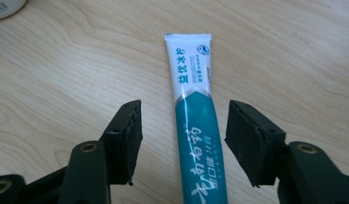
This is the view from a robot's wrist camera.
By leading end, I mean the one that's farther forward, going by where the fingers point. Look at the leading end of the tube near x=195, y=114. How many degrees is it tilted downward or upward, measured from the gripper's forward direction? 50 deg up
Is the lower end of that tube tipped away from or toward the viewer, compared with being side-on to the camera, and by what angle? 21 deg toward
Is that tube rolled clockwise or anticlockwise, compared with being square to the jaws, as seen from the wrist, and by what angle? 6 deg anticlockwise
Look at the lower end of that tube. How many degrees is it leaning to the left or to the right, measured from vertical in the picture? 8 deg right
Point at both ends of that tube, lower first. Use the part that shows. x=207, y=203 and x=184, y=31
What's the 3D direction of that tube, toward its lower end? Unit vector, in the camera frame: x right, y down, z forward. (0.08, 0.93, -0.37)
